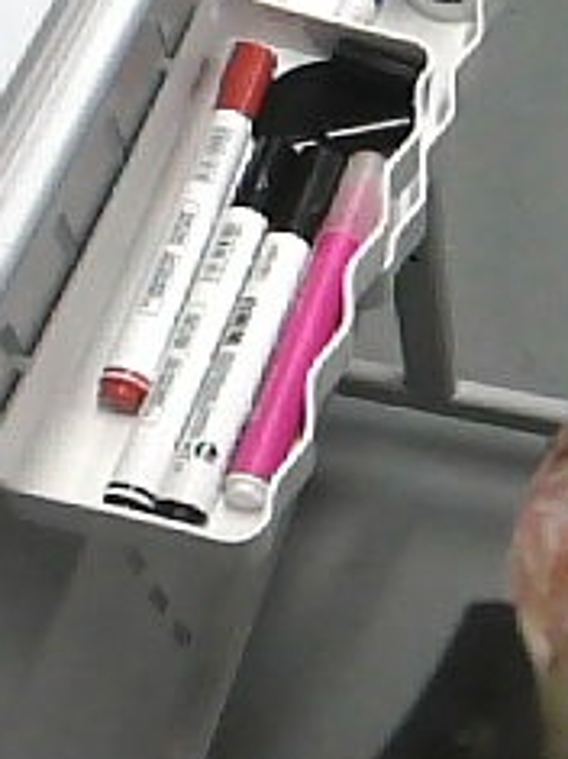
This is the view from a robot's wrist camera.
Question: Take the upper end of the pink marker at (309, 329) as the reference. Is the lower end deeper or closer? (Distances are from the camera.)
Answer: closer

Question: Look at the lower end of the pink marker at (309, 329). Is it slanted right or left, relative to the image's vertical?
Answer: left

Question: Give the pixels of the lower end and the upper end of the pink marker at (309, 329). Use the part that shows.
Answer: (242, 510) and (375, 153)

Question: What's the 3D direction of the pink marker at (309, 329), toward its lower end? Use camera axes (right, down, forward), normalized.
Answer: [-0.30, 0.84, -0.46]

